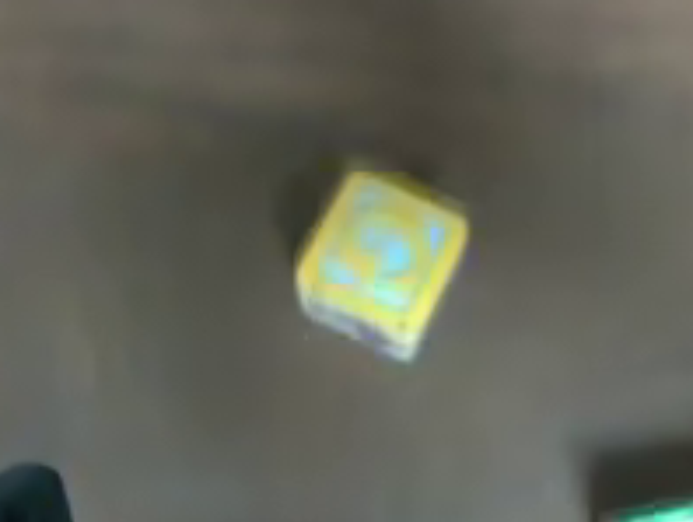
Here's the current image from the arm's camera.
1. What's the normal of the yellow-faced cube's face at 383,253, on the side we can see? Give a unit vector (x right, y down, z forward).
[-0.02, -0.25, -0.97]
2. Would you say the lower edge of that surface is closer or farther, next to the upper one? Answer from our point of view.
closer
